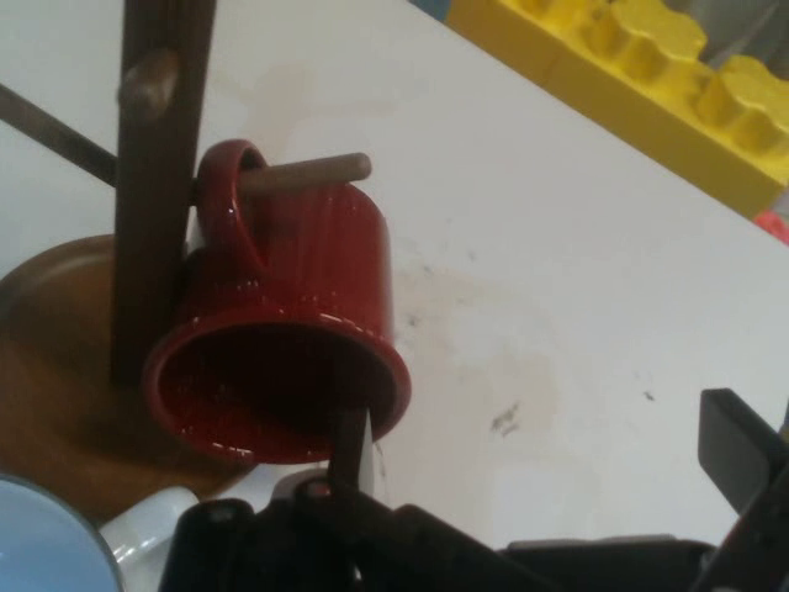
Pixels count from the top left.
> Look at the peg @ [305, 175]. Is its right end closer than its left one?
Yes.
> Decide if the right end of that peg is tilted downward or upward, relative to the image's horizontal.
Up.
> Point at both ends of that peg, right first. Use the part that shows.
[371, 165] and [237, 185]
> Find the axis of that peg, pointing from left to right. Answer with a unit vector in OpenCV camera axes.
x=0.97, y=-0.11, z=-0.21
